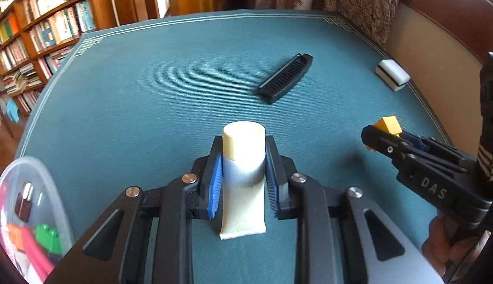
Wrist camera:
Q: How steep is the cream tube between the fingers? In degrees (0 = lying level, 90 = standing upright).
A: 56°
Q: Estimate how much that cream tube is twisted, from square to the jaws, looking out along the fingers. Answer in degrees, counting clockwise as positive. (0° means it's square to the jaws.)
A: 0
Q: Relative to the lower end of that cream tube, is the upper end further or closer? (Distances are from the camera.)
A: closer
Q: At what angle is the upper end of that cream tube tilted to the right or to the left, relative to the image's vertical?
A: 1° right
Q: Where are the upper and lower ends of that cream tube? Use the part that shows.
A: (244, 121) and (242, 240)
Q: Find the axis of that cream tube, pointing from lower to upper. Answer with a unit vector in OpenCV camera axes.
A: (0.02, -0.90, -0.44)
